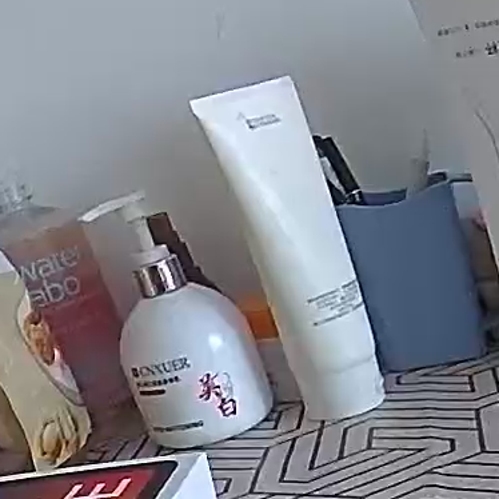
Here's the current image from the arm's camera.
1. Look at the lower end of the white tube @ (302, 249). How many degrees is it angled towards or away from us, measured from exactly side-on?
4° away
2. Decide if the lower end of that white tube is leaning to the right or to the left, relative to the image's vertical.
Right
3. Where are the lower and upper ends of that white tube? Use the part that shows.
(348, 417) and (246, 85)
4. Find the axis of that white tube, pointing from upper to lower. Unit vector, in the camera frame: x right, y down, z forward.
(0.27, 0.96, 0.05)
